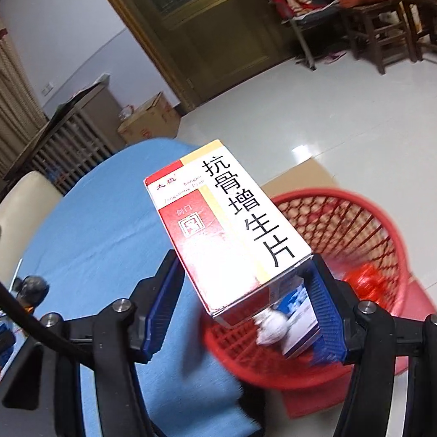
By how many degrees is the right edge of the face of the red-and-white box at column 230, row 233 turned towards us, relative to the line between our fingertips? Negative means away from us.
8
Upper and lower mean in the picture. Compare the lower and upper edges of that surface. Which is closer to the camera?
Lower
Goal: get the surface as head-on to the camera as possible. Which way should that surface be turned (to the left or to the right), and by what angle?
Turn it right by 11 degrees
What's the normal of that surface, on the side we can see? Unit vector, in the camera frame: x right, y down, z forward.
(-0.21, -0.47, -0.86)
